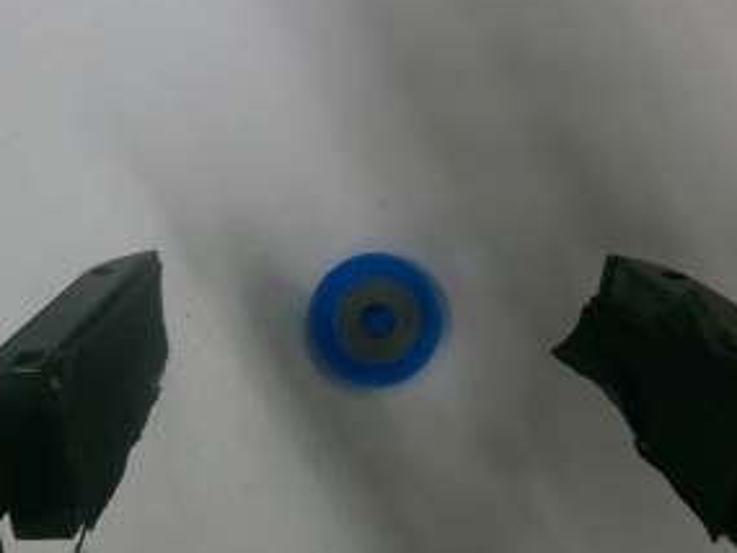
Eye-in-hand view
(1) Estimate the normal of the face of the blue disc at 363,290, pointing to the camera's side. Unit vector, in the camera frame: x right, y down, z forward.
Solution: [0.05, 0.05, -1.00]
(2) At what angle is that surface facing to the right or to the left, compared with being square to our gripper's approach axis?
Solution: 2° to the left
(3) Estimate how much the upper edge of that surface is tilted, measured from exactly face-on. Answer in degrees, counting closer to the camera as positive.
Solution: 4
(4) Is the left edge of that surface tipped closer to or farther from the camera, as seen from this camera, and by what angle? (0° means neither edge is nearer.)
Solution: 2° closer to the camera
